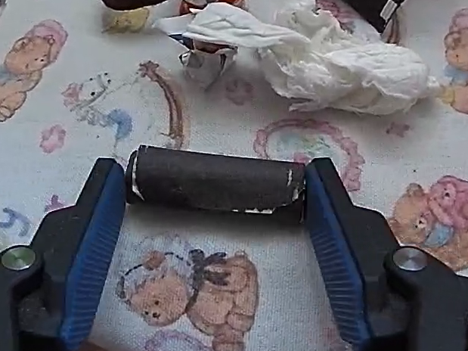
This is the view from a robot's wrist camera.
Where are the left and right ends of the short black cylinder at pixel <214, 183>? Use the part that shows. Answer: <125, 172> and <304, 191>
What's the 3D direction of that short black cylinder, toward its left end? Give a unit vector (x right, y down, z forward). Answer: [-0.99, -0.10, 0.09]
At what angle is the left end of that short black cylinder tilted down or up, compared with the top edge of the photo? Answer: 6° up.
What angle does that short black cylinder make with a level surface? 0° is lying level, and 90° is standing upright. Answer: 0°.
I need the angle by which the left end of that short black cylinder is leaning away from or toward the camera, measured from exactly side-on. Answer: 8° away from the camera.
